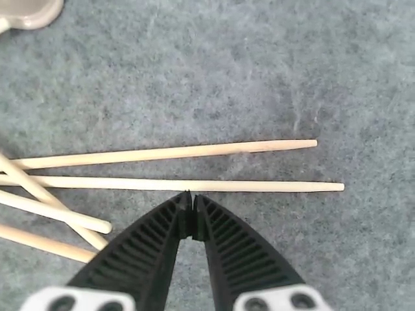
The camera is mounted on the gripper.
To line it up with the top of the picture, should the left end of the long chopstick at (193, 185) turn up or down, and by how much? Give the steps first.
Ends: left (30, 182); right (344, 188)
Result: Turn it down by 1 deg
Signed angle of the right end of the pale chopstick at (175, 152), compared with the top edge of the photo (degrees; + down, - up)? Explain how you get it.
Ends: right (316, 142); left (13, 165)
Result: -4
